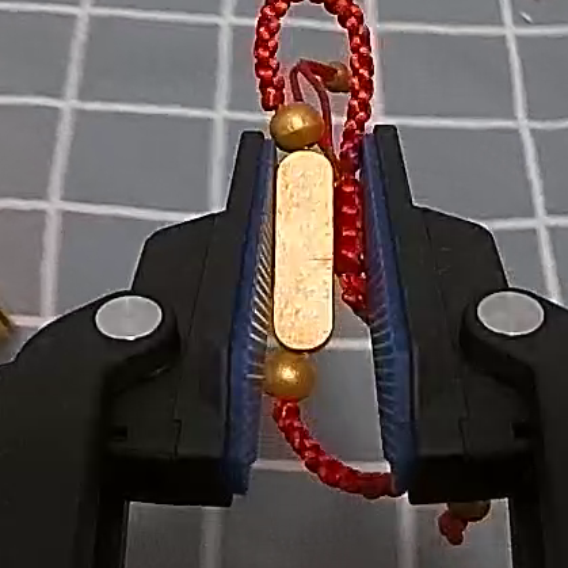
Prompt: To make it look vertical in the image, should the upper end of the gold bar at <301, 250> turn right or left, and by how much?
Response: Turn it 1° left

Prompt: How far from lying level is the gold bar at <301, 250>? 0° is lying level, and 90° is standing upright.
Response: 5°

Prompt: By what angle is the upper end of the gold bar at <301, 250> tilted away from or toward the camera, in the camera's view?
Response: 17° away

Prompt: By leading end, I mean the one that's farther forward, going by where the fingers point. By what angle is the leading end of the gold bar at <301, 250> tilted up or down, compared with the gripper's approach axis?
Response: 38° up

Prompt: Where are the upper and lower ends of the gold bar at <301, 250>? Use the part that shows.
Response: <303, 149> and <299, 351>

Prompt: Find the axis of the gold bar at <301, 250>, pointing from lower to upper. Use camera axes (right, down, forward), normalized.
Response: (0.03, -0.97, 0.25)

